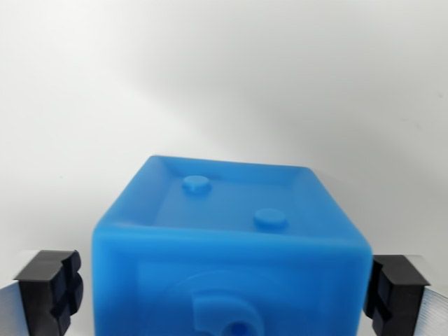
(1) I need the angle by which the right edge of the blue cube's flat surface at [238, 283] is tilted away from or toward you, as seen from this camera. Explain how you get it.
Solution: Normal (right, down, forward): [0.01, 0.25, -0.97]
Result: 3° away.
